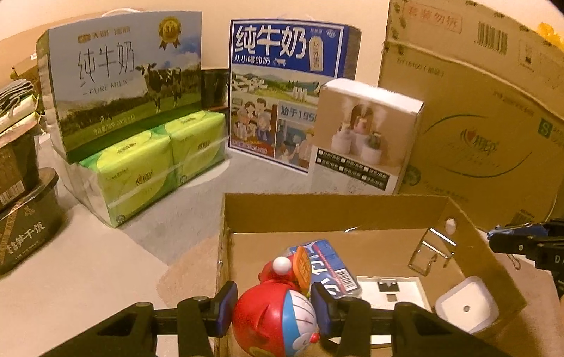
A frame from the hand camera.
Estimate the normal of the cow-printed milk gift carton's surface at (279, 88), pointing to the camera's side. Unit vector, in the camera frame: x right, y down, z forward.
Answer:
[-0.49, 0.40, -0.78]
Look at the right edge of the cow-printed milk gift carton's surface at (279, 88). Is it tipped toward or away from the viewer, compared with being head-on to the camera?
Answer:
Toward the viewer.
